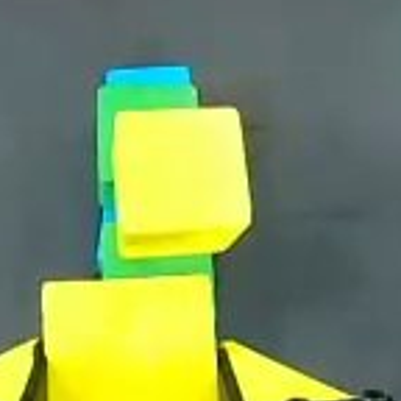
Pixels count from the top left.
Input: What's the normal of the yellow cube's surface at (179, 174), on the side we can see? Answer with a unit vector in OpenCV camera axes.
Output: [0.13, -0.28, -0.95]
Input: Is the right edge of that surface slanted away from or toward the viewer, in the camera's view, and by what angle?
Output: Away by 6 deg
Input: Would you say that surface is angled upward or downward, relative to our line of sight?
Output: Up
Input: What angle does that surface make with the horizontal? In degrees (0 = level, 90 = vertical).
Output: 1 deg
